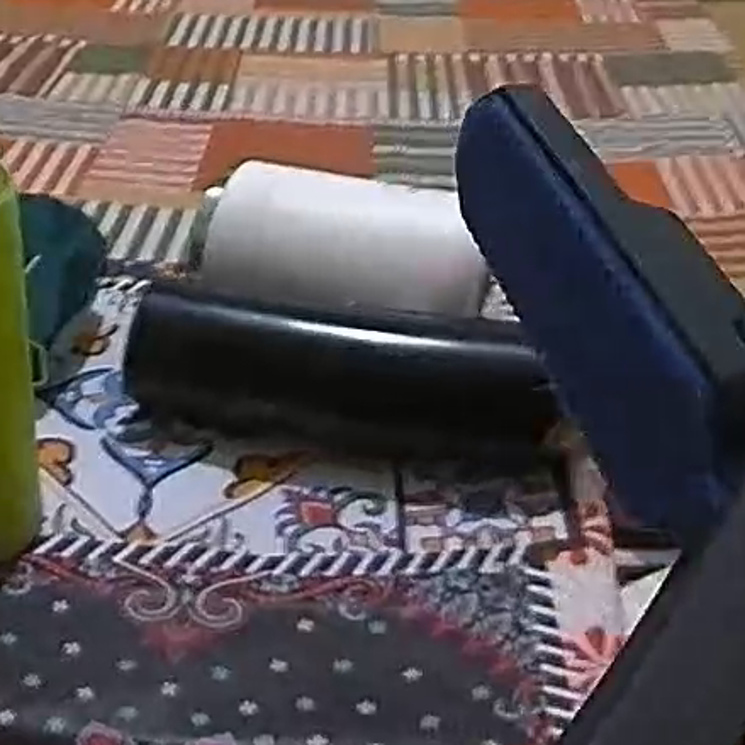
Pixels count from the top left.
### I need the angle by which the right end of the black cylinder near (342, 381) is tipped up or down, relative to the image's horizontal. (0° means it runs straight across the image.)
7 degrees down

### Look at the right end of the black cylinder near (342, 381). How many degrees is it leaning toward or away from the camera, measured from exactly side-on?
8 degrees toward

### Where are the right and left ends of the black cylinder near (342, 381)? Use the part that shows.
(562, 401) and (123, 345)

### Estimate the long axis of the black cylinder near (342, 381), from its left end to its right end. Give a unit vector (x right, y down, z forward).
[0.98, 0.16, -0.10]

